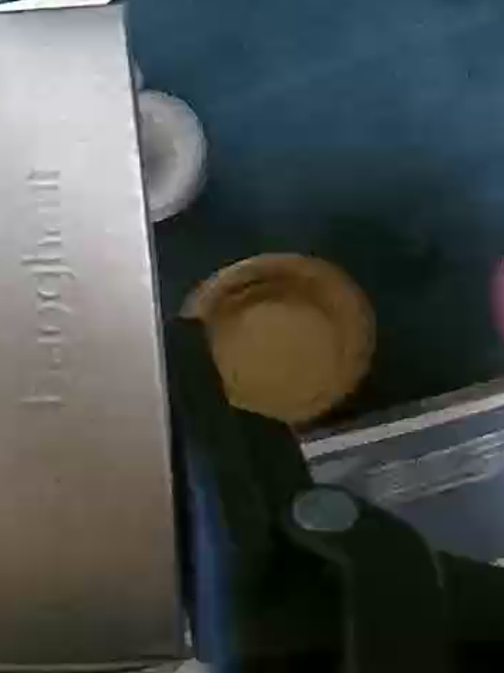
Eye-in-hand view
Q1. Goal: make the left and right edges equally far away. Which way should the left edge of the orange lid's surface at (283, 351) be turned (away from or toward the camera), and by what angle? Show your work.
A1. Normal (right, down, forward): x=-0.08, y=0.00, z=-1.00
Result: turn it toward the camera by 3°

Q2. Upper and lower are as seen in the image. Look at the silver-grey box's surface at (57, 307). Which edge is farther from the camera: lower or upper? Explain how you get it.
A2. Normal (right, down, forward): x=0.12, y=-0.35, z=-0.93
Result: upper

